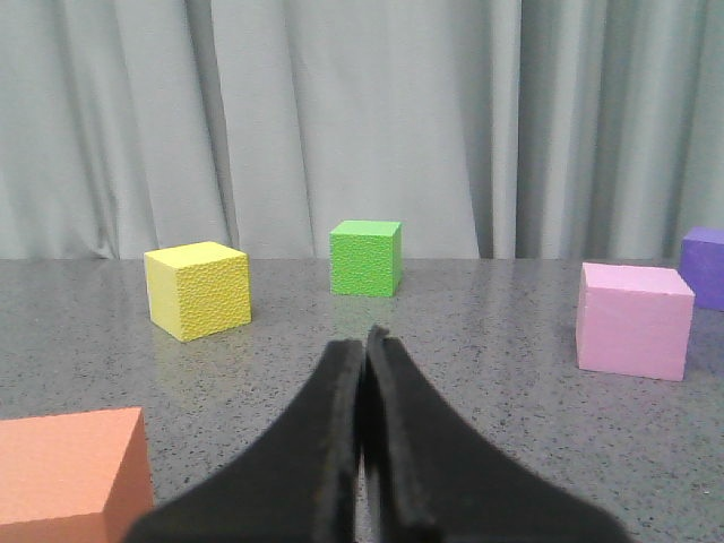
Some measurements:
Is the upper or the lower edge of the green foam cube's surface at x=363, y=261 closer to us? The upper edge
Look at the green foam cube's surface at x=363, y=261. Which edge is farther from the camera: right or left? The left edge
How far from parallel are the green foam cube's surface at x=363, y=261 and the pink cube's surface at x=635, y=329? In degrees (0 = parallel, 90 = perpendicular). 9 degrees
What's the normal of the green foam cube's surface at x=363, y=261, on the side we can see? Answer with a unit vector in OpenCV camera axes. x=-0.18, y=0.31, z=-0.93
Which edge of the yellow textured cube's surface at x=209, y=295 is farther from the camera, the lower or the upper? The lower edge
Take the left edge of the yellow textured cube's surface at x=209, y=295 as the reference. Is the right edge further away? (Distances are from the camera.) Yes
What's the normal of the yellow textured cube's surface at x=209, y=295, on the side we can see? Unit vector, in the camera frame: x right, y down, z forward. x=0.66, y=0.22, z=-0.72
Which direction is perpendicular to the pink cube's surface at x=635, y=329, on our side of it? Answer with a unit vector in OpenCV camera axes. x=-0.32, y=0.28, z=-0.91
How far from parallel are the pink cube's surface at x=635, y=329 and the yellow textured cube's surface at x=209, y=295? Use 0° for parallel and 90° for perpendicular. 60 degrees
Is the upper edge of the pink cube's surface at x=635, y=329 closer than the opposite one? Yes
